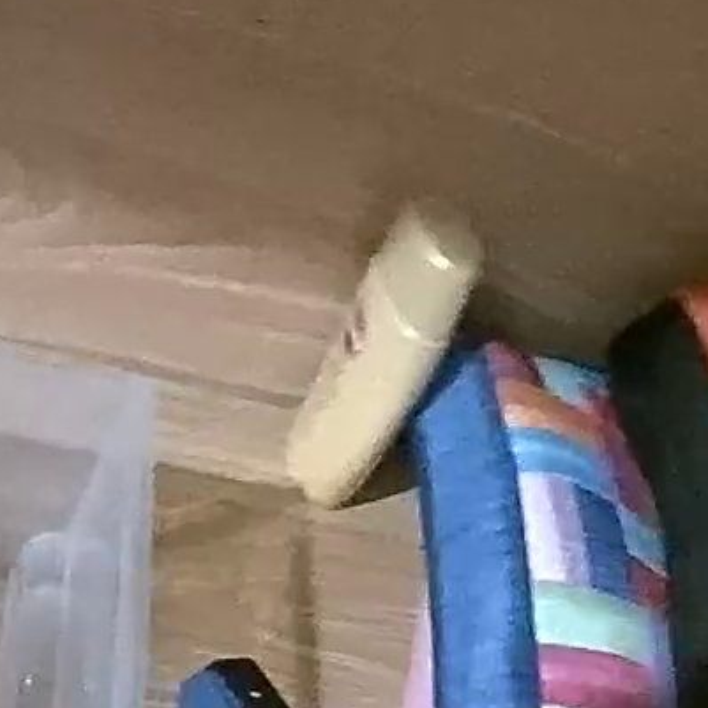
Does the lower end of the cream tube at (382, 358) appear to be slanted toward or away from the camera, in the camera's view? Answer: Away
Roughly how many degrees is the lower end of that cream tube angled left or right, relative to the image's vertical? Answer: 27 degrees left
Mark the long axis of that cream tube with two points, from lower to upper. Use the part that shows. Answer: (305, 500) and (452, 213)
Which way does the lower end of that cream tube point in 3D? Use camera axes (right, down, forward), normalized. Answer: [-0.38, 0.73, 0.56]
